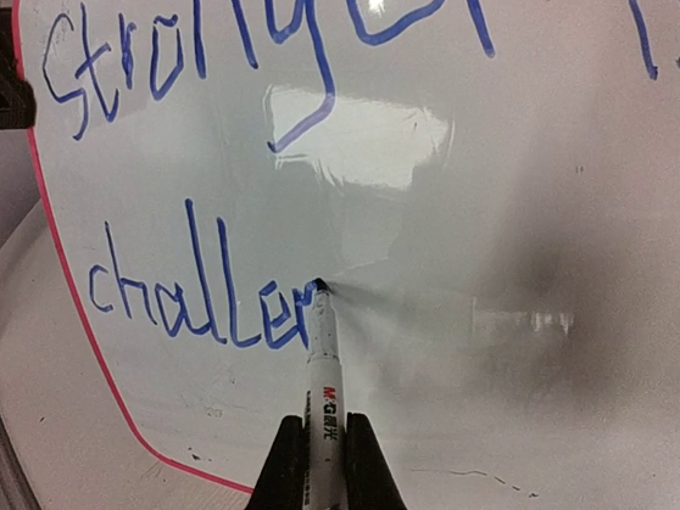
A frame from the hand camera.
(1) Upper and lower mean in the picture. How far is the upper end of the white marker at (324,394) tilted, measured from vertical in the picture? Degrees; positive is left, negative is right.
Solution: 1
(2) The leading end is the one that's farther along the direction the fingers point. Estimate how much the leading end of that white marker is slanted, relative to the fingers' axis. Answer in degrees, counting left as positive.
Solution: 1
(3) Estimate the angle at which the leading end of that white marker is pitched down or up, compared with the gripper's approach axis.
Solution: 0 deg.
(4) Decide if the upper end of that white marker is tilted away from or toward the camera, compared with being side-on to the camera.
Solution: Away from the camera.
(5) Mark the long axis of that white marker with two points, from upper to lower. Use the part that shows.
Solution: (322,279) and (327,509)
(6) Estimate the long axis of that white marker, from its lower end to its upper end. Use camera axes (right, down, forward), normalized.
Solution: [-0.05, -0.52, 0.86]
